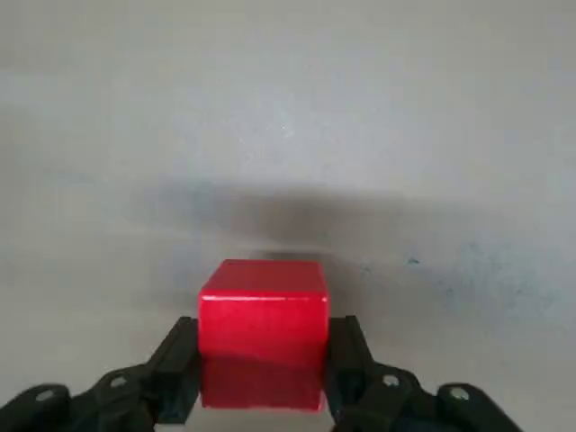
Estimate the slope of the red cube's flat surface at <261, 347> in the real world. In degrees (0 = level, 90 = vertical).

4°

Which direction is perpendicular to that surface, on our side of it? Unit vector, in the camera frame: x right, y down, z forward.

(0.00, 0.06, -1.00)

